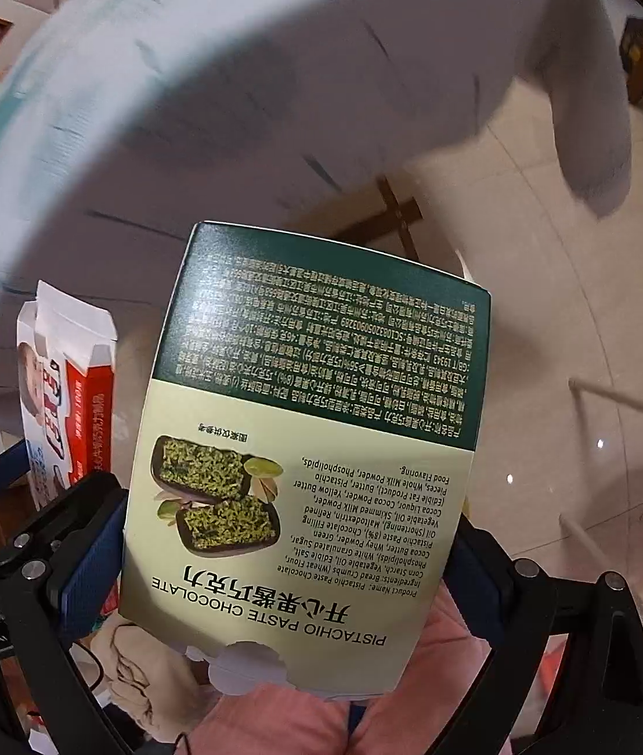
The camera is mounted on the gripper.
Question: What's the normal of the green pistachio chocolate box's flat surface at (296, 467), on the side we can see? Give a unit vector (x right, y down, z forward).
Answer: x=0.05, y=-0.15, z=-0.99

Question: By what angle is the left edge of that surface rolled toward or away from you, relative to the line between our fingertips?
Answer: away from me by 5 degrees

